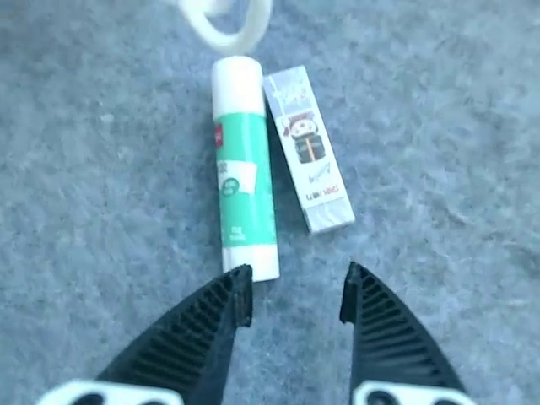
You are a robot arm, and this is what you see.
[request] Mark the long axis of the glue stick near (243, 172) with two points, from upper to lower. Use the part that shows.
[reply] (234, 56) and (250, 281)
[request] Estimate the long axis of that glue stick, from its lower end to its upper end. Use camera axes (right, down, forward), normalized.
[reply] x=-0.08, y=-0.99, z=0.10
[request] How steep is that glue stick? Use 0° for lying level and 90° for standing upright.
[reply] 3°
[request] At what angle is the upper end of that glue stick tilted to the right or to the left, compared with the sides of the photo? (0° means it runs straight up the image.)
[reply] 4° left
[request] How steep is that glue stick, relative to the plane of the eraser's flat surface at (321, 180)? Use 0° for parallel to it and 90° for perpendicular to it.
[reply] 2°
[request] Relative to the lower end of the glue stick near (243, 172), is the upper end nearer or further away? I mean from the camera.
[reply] further away
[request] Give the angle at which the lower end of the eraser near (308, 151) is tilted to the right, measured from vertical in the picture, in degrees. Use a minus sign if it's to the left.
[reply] 17
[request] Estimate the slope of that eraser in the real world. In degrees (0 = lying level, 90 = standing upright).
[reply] 0°
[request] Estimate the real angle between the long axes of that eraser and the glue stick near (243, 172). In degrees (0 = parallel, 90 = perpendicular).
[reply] 13°
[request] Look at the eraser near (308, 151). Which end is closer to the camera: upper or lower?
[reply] lower
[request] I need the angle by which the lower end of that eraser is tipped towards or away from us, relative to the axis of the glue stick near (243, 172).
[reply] 4° towards
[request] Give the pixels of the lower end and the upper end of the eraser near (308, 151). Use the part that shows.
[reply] (332, 229) and (282, 69)
